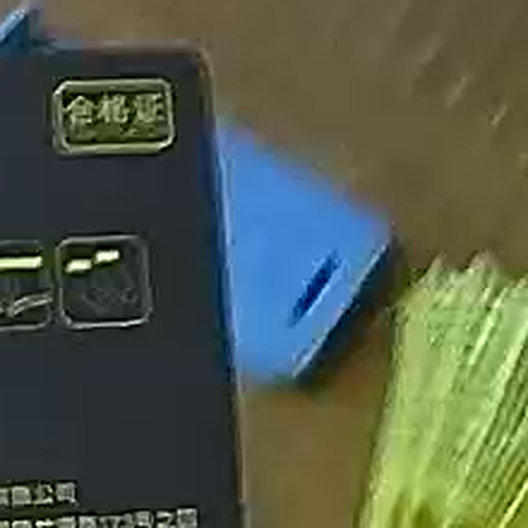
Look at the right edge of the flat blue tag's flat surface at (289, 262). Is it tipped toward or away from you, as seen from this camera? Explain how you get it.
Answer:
Normal (right, down, forward): (0.13, -0.46, -0.88)
Result: away
